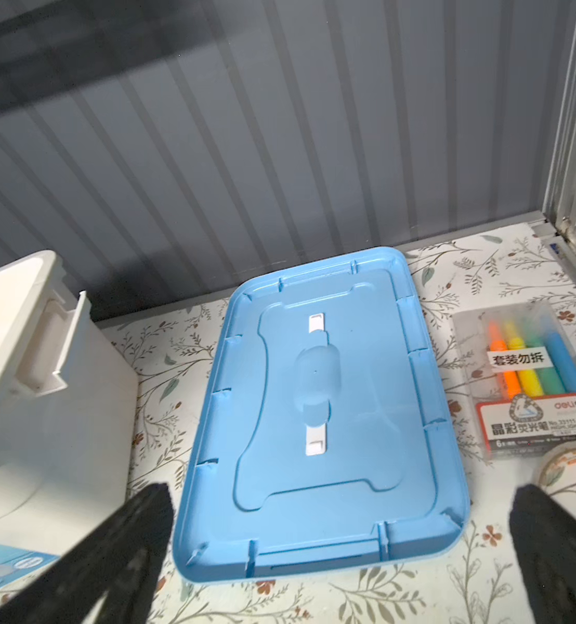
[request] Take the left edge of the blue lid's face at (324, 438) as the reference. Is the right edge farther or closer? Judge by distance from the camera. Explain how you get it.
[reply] Normal (right, down, forward): [-0.35, -0.67, -0.66]
Result: Closer.
